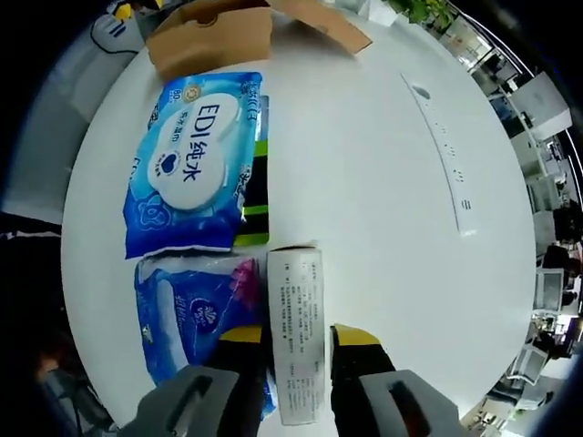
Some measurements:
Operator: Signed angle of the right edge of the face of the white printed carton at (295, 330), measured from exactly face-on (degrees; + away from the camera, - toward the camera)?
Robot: 8
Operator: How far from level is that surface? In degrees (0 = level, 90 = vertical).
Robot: 1°
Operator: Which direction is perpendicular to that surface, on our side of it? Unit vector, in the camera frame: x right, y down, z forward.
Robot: x=0.11, y=-0.22, z=-0.97
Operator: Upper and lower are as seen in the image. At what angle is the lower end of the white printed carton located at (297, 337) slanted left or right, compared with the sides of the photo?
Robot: 3° right
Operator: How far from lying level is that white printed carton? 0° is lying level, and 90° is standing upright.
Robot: 0°
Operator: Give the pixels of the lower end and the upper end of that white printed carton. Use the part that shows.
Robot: (302, 425) and (293, 247)
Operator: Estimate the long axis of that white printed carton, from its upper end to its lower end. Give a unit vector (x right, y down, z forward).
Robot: x=0.04, y=0.98, z=-0.22
